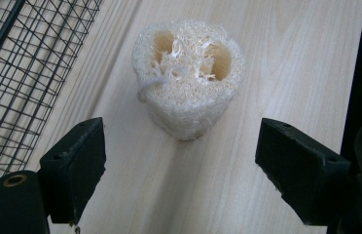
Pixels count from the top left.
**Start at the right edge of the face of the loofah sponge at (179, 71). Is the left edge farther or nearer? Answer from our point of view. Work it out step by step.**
Normal (right, down, forward): [0.13, -0.40, -0.91]
Result: Nearer.

